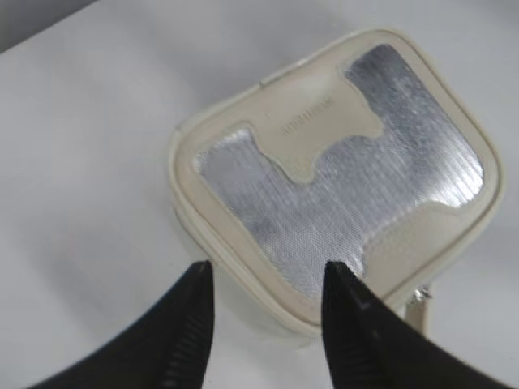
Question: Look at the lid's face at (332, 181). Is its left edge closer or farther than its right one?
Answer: Closer

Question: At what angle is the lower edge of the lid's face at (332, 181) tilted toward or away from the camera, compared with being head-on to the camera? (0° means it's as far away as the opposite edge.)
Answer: Toward by 21 deg

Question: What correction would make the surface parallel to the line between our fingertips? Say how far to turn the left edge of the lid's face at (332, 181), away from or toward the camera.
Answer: Turn it away from the camera by 5 deg

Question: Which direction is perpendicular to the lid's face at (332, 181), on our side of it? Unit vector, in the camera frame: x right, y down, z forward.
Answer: x=0.09, y=-0.31, z=-0.95

